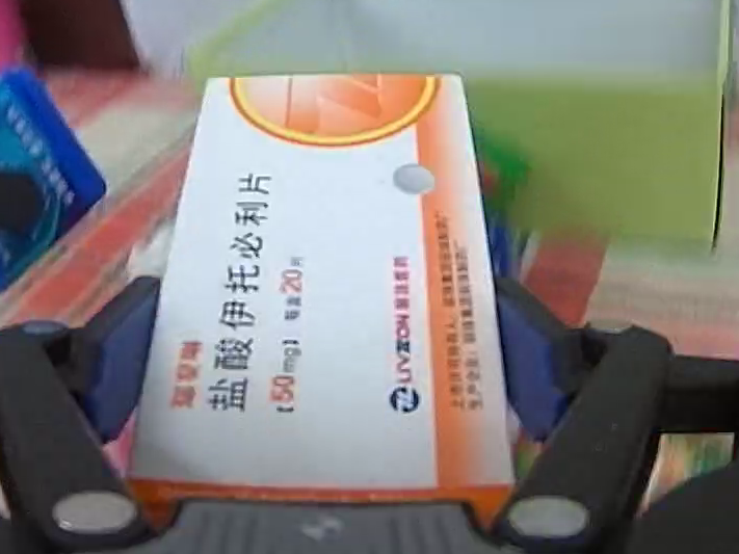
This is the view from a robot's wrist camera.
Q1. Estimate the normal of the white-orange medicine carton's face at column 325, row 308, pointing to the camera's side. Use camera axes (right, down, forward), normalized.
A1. [-0.01, -0.58, -0.82]

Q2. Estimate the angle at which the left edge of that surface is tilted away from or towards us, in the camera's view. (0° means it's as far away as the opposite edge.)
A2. away from us by 3 degrees

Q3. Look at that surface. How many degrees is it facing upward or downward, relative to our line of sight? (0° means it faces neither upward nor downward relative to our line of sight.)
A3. upward by 33 degrees

